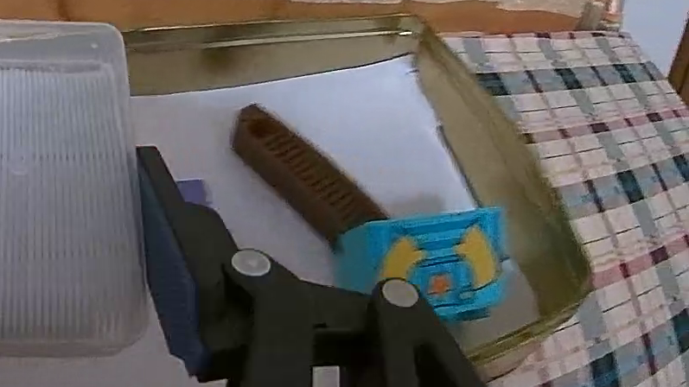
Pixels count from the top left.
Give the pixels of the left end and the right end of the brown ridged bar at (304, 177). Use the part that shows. (237, 114) and (368, 240)
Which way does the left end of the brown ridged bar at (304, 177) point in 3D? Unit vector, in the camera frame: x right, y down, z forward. (-0.70, -0.63, 0.33)
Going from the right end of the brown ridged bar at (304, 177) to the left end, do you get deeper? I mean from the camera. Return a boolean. true
